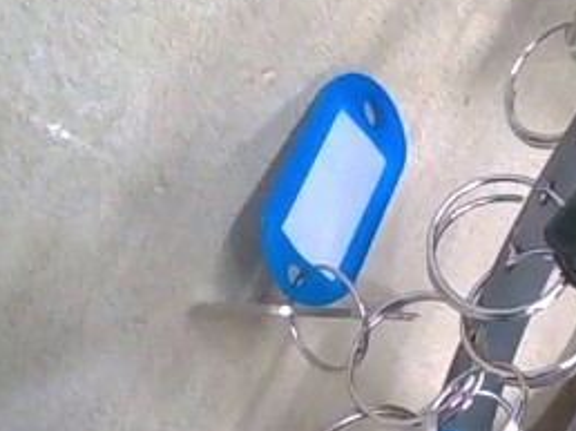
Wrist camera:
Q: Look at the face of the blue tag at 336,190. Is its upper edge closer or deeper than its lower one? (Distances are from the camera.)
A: Closer
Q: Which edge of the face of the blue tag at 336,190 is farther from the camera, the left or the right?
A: The right edge
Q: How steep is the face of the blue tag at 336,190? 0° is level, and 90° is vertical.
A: 5 degrees
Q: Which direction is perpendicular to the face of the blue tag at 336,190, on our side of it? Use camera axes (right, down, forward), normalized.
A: (0.56, 0.16, -0.81)
